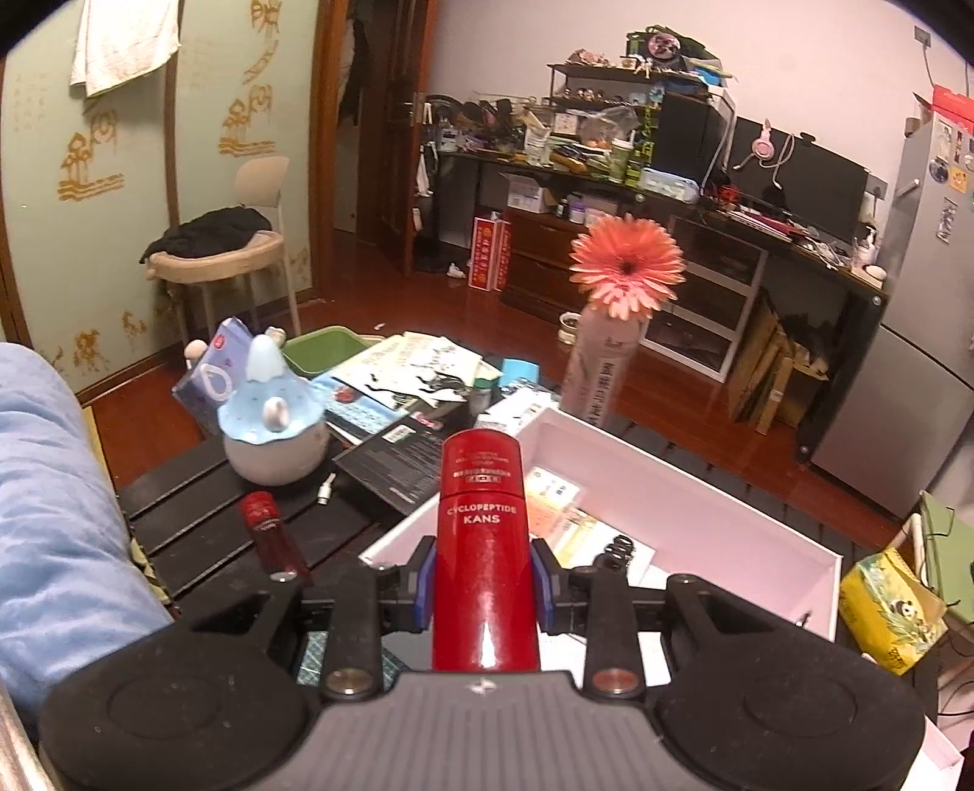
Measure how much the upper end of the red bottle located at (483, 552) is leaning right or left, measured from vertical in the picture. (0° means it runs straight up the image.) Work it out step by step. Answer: Ends: upper (475, 429); lower (491, 674)
Result: left by 4°
